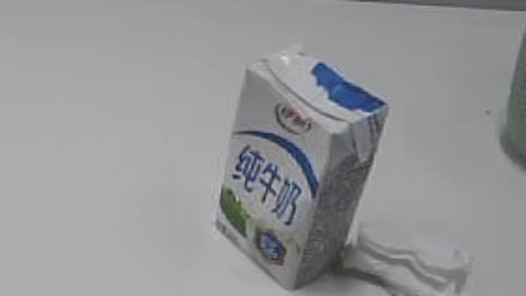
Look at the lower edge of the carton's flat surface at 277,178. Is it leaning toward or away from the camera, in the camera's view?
away
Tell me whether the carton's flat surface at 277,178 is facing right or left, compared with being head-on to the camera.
left
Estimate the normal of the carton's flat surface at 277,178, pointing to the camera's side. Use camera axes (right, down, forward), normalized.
(-0.71, 0.28, -0.65)
